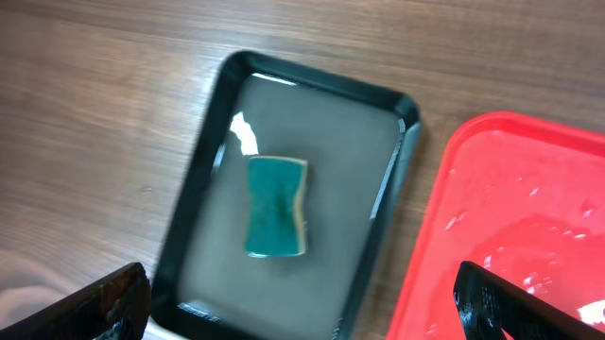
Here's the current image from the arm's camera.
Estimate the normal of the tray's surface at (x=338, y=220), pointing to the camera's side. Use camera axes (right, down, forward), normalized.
x=-0.14, y=-0.04, z=-0.99

